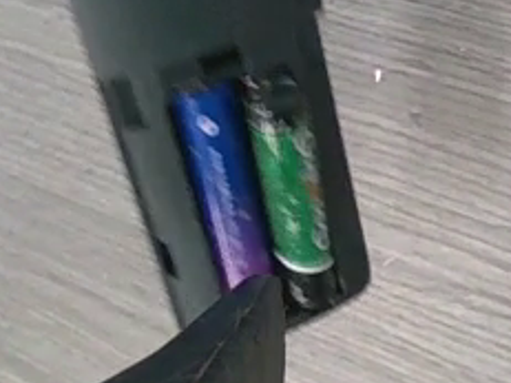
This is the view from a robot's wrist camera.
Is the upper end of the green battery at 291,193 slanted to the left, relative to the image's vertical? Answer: Yes
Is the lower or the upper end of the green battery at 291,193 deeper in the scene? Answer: Lower
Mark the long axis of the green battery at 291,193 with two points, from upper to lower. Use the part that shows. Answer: 267,75 and 315,310
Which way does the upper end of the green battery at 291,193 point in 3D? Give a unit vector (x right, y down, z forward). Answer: x=-0.19, y=-0.89, z=-0.40
